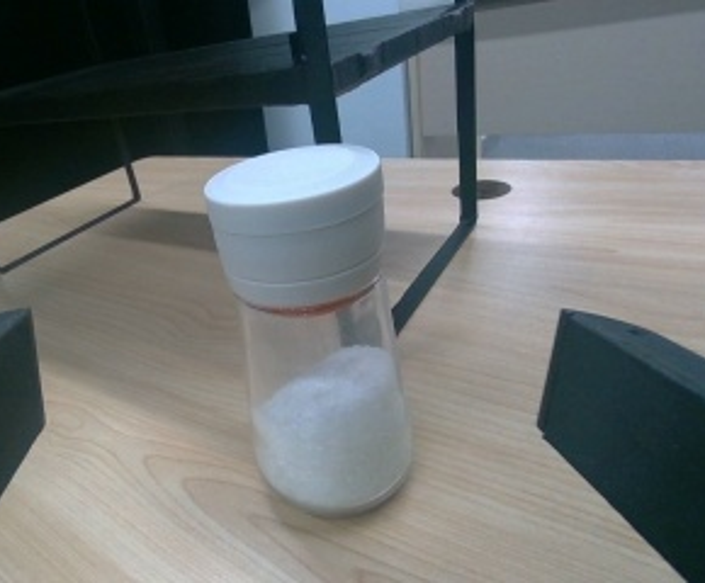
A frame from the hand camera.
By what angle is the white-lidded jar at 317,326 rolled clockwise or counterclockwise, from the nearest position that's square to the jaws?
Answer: 10° CCW
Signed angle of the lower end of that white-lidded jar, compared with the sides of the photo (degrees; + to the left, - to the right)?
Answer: -7
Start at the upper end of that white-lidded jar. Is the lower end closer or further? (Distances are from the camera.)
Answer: further
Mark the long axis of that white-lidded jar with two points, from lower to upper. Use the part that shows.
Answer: 340,514 and 296,147
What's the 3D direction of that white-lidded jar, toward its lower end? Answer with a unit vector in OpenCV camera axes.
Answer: x=0.07, y=0.86, z=0.50
